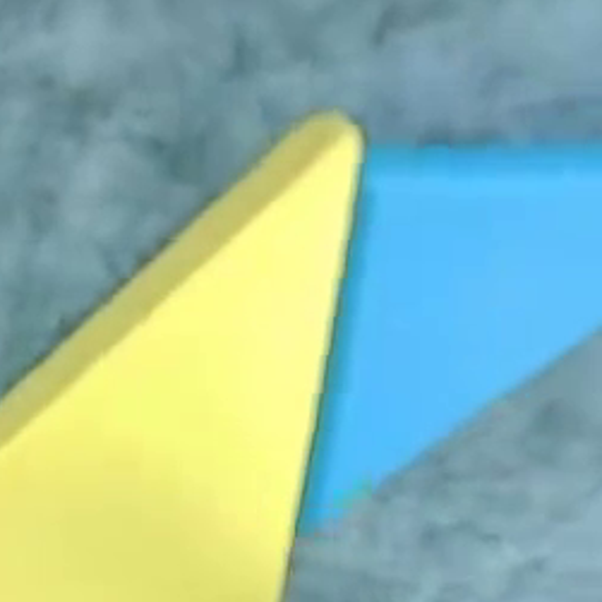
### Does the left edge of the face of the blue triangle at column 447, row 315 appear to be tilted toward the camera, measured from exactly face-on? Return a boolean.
True

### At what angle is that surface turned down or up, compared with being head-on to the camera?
Down by 23°.

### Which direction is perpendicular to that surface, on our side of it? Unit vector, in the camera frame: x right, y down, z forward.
x=0.29, y=0.35, z=-0.89

